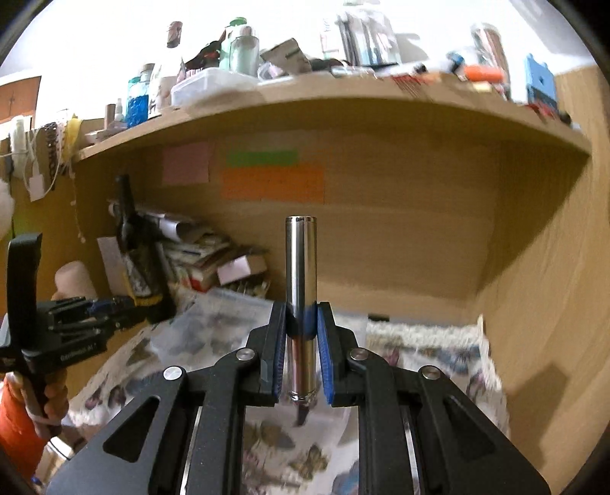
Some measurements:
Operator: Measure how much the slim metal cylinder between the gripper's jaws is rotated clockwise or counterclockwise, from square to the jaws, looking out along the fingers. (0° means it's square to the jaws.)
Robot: CCW by 1 degree
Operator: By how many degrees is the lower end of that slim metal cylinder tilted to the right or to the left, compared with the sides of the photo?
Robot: 0 degrees
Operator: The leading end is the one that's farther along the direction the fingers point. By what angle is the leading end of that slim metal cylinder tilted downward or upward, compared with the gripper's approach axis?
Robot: up by 74 degrees
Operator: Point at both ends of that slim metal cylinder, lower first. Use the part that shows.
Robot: (302,405) and (301,216)
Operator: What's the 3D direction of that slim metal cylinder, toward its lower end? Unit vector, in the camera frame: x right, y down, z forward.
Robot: (0.01, 1.00, -0.03)
